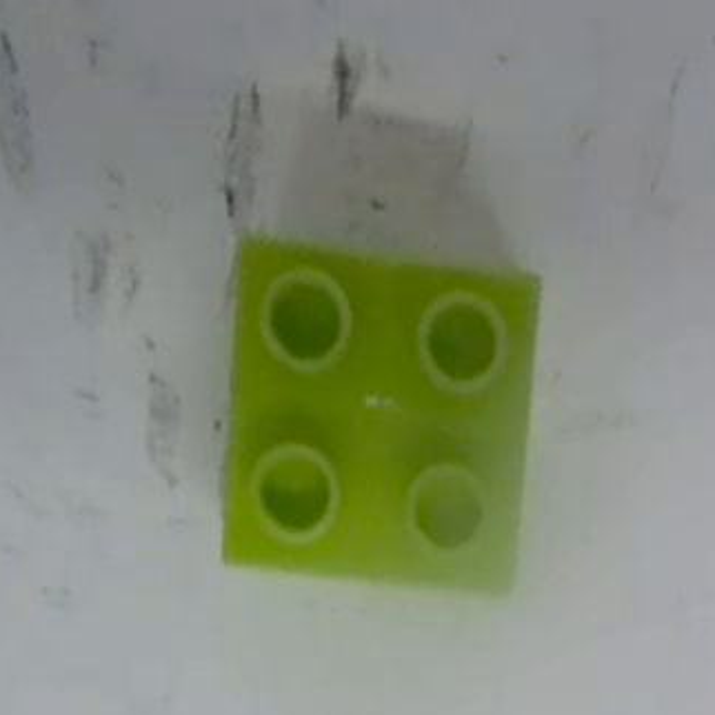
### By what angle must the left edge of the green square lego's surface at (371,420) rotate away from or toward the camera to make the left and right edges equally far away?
turn it 3° toward the camera

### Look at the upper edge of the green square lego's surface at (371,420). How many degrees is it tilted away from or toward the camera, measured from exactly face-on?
4° away

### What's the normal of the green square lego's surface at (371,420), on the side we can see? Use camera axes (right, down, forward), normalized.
(-0.06, -0.11, -0.99)

